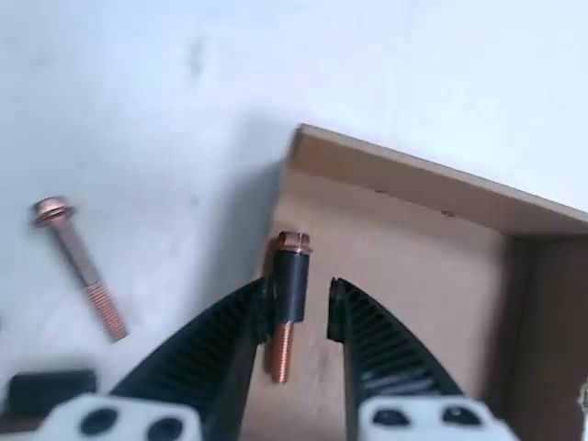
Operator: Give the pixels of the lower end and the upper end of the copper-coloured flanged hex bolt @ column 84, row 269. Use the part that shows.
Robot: column 122, row 338 and column 45, row 198
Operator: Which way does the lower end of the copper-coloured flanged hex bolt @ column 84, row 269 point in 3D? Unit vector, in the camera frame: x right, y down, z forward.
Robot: [0.47, 0.88, 0.01]
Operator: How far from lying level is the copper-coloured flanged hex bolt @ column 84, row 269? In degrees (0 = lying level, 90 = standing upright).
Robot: 3°
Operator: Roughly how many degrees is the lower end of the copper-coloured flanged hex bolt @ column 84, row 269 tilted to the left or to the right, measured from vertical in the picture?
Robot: 29° to the right
